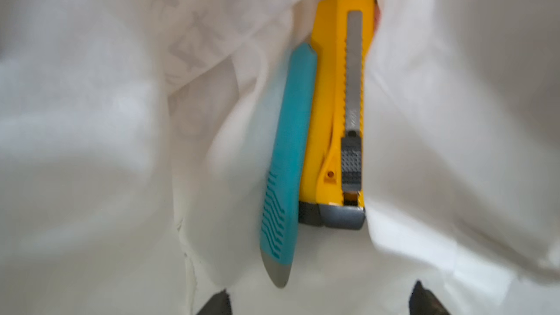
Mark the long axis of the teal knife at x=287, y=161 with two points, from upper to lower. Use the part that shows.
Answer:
x=307, y=43 and x=266, y=285
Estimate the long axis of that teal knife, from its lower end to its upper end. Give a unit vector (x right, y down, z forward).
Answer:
[0.17, -0.98, -0.09]
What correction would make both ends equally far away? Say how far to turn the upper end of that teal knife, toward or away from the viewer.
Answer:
Turn it away from the viewer by 7 deg
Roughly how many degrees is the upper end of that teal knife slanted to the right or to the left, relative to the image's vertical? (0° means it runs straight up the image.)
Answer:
Right by 10 deg
